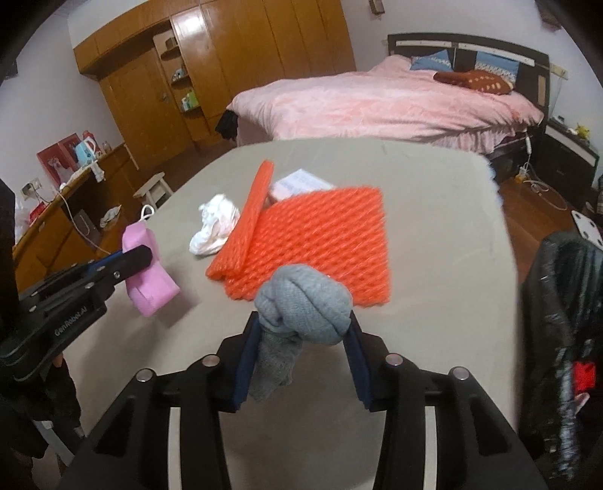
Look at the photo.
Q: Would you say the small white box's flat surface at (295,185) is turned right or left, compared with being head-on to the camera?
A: Left
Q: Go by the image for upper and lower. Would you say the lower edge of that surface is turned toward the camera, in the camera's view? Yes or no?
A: Yes
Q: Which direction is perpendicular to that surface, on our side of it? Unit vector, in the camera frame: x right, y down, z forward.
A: x=-0.22, y=-0.67, z=-0.71
